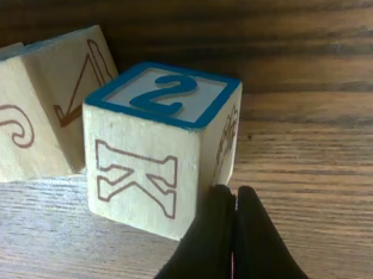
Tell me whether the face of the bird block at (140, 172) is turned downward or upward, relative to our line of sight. downward
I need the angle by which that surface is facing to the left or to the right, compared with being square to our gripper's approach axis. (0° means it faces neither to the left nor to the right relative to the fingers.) to the left by 14°
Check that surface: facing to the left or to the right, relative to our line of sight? to the left
